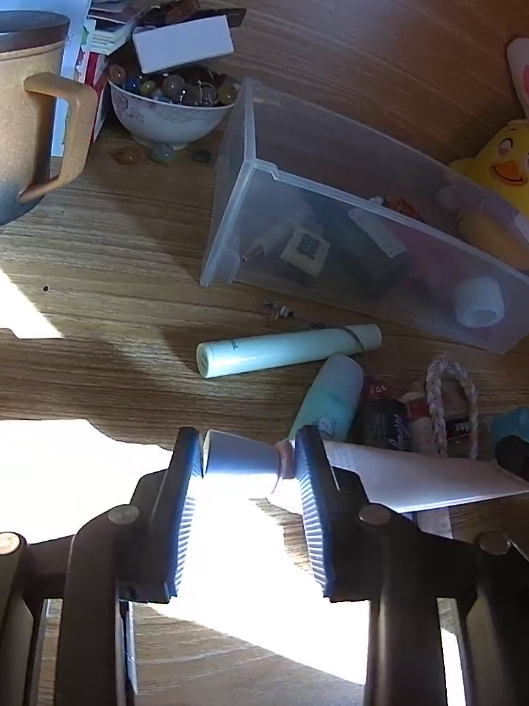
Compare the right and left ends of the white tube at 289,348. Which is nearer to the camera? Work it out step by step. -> Ends: right 381,334; left 196,362
Axis, left to right (right, down, forward): [0.85, -0.13, 0.51]
Result: the left end
